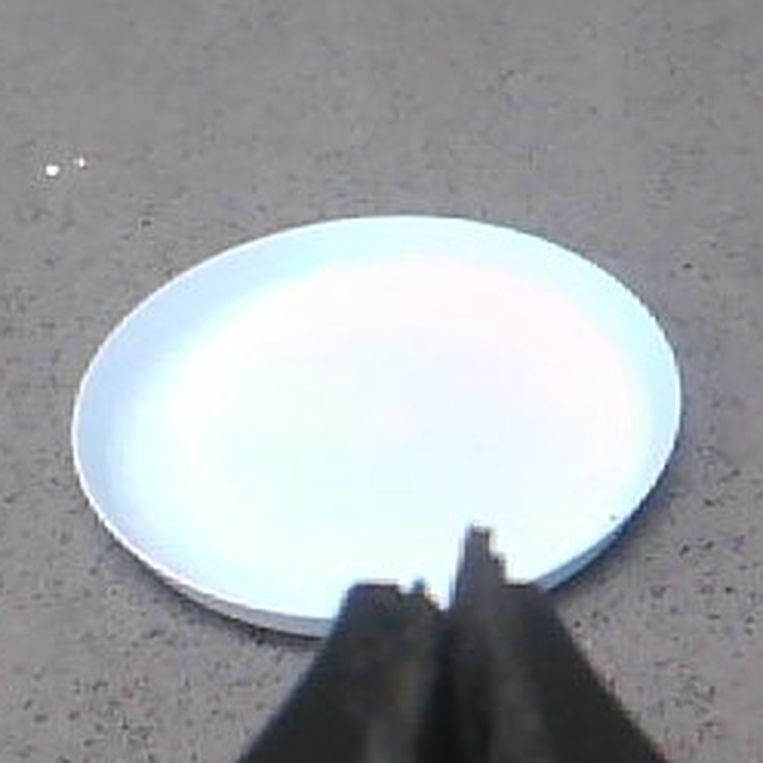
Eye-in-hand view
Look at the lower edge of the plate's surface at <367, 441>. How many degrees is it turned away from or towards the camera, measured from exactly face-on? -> towards the camera by 47°
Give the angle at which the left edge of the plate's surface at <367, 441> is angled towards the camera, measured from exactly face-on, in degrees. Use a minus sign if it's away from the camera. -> -6
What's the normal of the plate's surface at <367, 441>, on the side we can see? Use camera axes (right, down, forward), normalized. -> x=-0.07, y=-0.76, z=-0.65
